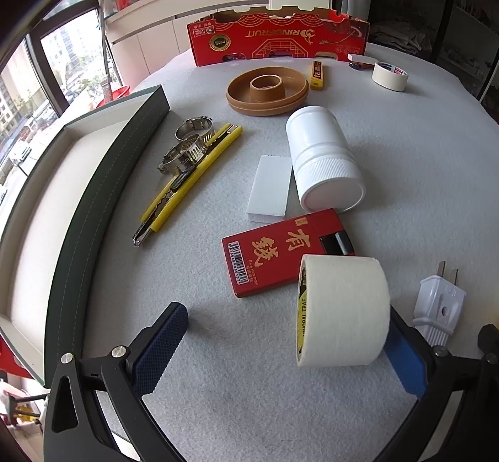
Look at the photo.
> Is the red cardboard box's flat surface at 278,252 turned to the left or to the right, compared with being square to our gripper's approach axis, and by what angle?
1° left.
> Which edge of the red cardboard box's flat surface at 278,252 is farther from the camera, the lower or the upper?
Upper.
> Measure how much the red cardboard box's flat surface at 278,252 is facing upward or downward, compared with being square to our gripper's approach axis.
38° up.
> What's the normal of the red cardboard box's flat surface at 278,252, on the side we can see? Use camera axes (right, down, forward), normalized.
[-0.12, -0.43, -0.90]
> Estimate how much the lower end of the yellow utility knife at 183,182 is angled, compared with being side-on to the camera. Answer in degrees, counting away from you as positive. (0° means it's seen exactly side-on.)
-20
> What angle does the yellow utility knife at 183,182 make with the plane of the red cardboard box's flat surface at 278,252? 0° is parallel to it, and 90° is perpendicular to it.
1°.
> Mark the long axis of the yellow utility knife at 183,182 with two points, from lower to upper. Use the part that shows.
134,245 and 240,125
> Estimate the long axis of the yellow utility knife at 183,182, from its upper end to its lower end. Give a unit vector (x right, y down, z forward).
[-0.54, 0.78, -0.31]
